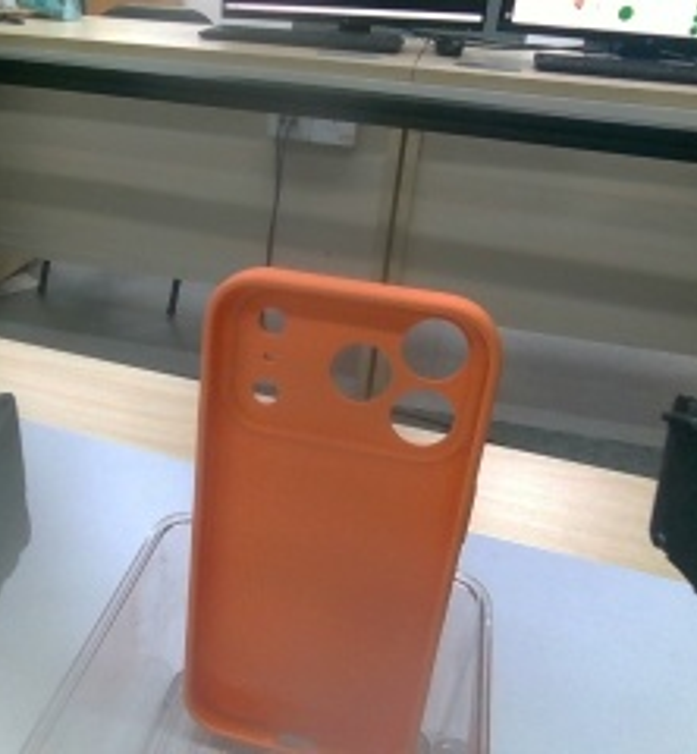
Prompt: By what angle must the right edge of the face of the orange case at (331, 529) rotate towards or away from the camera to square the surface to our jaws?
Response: Turn it away from the camera by 13 degrees.

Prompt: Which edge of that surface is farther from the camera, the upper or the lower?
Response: Lower.

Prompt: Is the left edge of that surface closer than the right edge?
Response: No.

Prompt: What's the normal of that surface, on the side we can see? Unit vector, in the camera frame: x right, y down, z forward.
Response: (-0.13, 0.28, -0.95)

